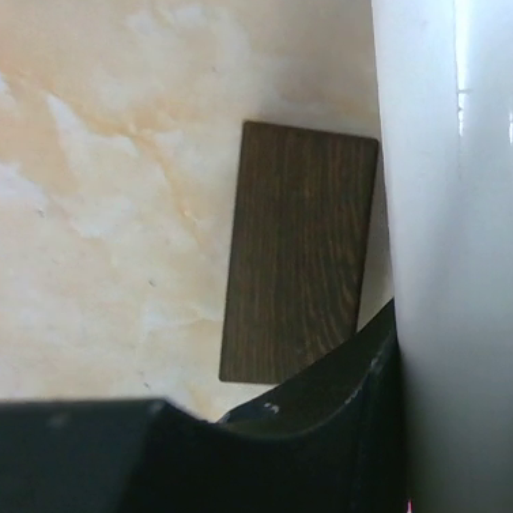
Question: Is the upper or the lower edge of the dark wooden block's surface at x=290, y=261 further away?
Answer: lower

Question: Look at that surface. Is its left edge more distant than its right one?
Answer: yes

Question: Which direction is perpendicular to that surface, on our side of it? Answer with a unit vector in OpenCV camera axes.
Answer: [-0.21, 0.19, -0.96]

